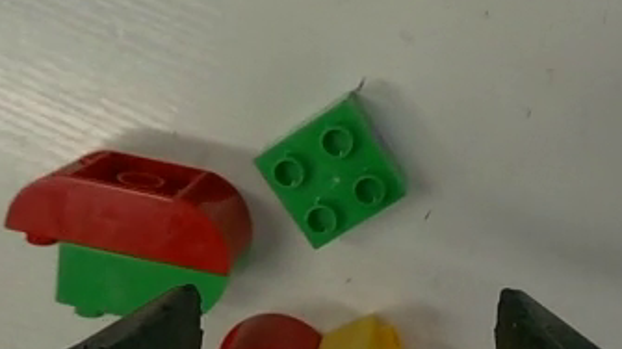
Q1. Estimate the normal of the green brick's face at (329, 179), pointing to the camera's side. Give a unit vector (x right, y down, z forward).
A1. [-0.11, 0.21, -0.97]

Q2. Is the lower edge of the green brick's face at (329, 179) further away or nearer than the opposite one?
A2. further away

